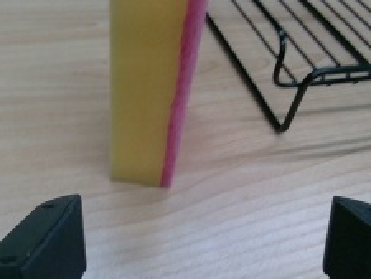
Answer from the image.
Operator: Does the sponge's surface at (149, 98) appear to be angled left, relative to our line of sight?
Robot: Yes.
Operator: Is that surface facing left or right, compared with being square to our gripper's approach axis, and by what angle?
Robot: Left by 10°.
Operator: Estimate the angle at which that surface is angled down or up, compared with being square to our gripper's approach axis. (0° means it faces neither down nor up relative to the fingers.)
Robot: Down by 33°.
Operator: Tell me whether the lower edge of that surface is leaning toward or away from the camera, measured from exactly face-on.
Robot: Away from the camera.
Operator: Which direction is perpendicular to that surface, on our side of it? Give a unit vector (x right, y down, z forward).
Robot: (-0.12, 0.65, -0.75)
